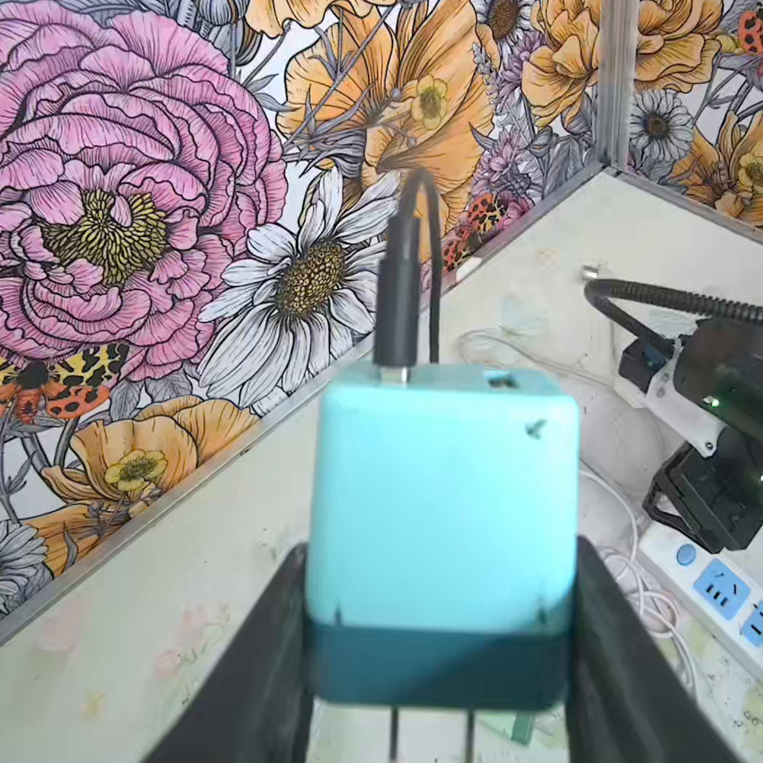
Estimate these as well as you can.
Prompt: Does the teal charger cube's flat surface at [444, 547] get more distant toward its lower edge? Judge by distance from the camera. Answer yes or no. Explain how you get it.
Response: Normal (right, down, forward): (-0.12, 0.20, -0.97)
Result: Yes.

